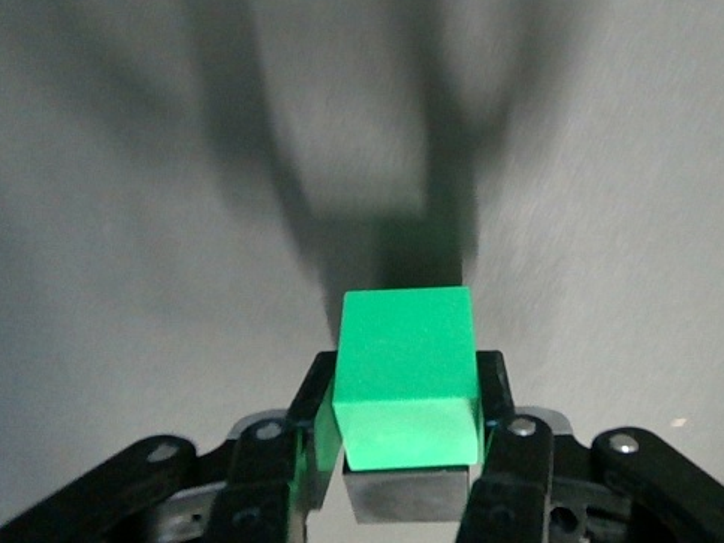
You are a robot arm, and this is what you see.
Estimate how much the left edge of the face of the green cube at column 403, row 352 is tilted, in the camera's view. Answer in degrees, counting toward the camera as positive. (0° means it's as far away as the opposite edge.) -8
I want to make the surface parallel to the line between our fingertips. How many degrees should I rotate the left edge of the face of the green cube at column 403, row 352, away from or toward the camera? Turn it toward the camera by 3°
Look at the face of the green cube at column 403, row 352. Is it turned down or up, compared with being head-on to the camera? Up
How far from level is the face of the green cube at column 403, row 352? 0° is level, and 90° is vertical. 84°
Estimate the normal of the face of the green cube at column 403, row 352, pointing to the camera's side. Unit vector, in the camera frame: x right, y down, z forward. [-0.16, -0.64, -0.75]
